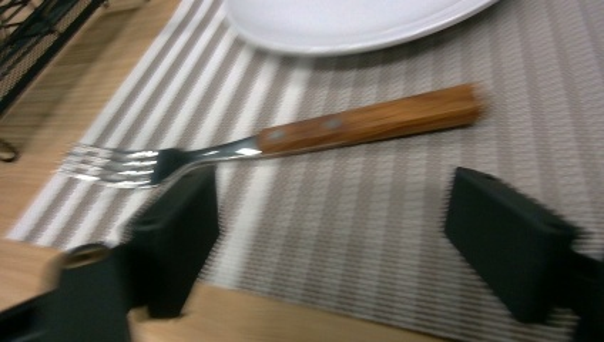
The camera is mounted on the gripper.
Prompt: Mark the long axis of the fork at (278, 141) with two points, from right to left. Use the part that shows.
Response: (480, 101) and (62, 184)

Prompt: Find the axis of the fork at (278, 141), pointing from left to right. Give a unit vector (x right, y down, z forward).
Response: x=0.94, y=-0.15, z=-0.32

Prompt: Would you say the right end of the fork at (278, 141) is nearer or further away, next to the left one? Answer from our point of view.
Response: nearer

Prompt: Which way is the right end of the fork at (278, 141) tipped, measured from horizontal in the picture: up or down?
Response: up

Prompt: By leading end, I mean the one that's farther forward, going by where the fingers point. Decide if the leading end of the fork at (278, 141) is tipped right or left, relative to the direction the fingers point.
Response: left

